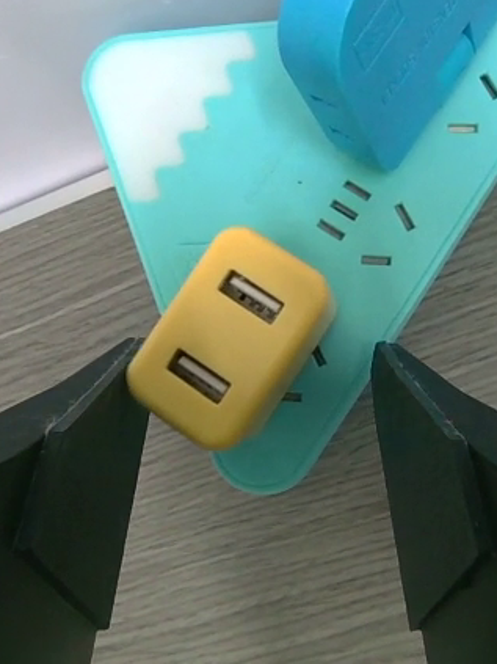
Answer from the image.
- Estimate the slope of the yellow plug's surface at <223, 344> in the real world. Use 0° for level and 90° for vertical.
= 17 deg
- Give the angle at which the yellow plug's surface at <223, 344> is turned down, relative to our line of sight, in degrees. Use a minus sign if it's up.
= -1
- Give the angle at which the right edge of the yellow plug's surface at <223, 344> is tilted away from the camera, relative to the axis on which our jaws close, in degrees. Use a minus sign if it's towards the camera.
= -1
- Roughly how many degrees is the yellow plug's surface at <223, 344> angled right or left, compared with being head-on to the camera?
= 5 deg left
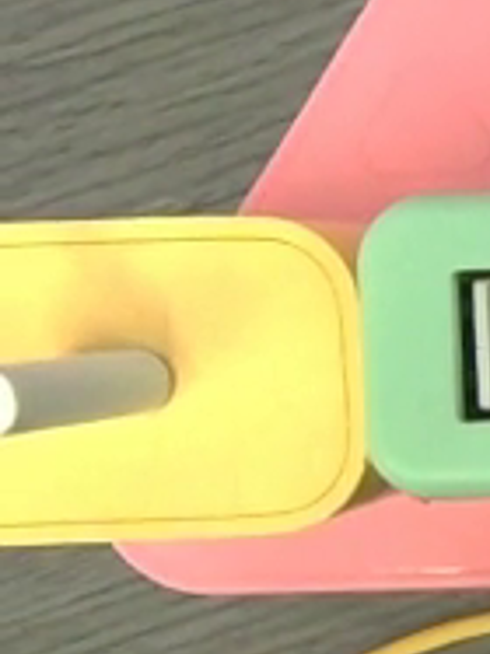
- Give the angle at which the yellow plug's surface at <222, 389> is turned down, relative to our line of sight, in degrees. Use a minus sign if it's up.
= 4
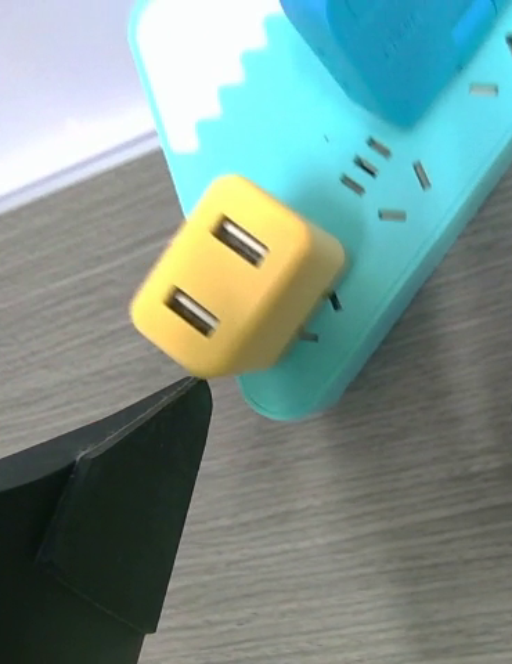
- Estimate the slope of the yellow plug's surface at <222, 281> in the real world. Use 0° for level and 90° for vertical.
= 12 deg
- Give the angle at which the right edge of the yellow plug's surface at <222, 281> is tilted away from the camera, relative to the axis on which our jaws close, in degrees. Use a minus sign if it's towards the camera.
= -7
